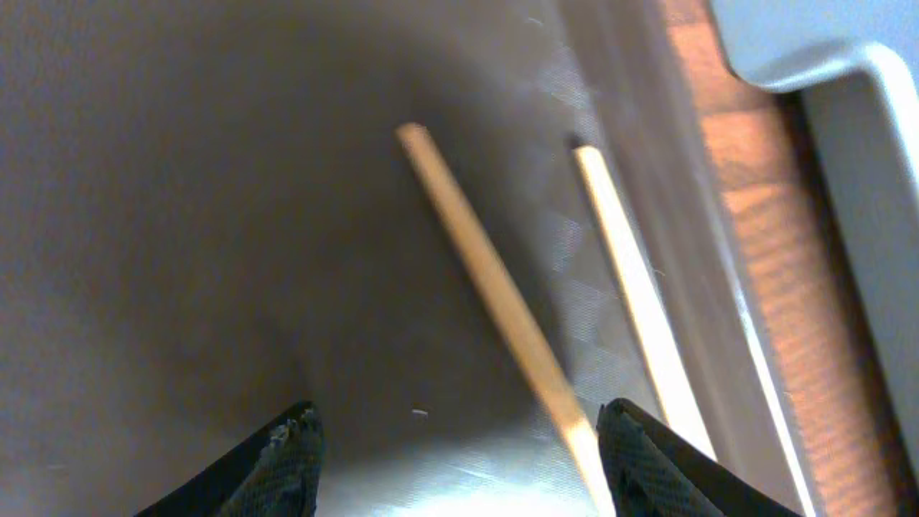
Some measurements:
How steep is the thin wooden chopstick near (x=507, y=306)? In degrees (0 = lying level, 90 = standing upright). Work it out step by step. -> Ends: upper (x=406, y=123); lower (x=620, y=511)
Axis, lower to upper (right, down, forward): (-0.48, -0.87, -0.10)
Up: (0.21, 0.00, -0.98)
Result: 0°
